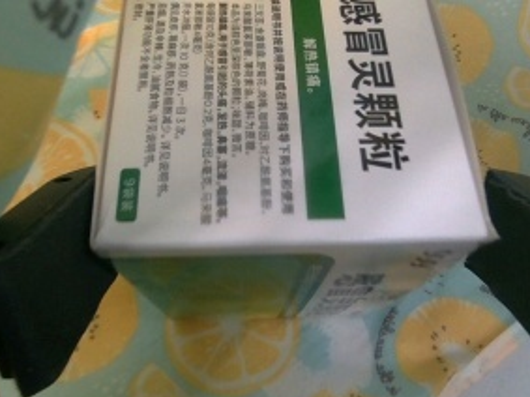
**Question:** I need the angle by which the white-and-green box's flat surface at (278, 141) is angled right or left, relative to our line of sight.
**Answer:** right by 3 deg

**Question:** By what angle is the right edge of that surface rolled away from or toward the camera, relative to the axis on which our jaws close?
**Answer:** away from the camera by 2 deg

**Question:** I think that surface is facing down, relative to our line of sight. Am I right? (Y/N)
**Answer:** N

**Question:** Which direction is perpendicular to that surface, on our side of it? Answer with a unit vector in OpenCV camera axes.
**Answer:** (0.02, -0.38, -0.93)

